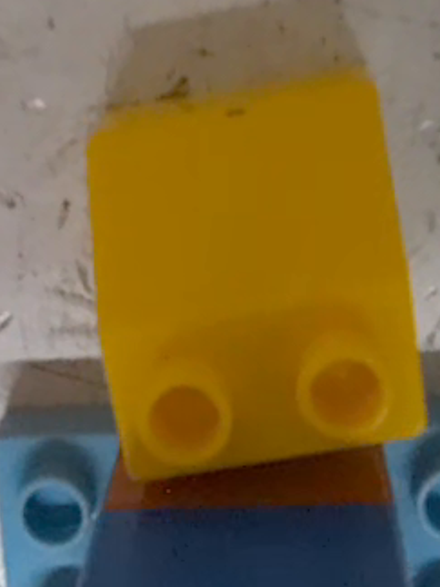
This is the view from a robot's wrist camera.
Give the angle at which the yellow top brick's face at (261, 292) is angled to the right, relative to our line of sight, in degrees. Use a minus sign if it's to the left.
-1
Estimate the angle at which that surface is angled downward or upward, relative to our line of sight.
Up by 3 degrees
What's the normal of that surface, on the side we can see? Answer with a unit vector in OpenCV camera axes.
x=-0.05, y=-0.05, z=-1.00
